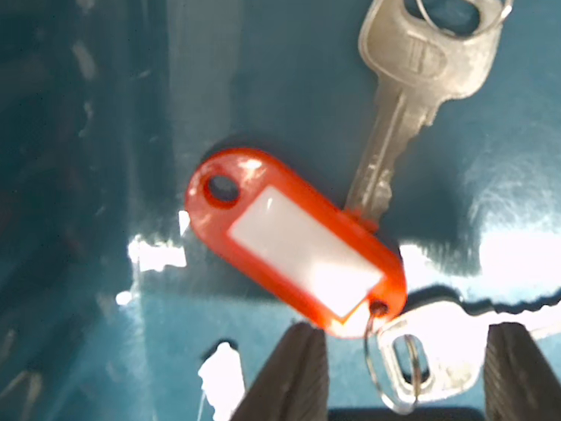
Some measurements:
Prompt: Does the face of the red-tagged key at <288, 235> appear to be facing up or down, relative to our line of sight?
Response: down

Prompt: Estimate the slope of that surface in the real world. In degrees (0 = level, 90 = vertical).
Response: 1 degree

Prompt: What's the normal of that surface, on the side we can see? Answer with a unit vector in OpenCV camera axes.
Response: [-0.13, 0.50, -0.86]

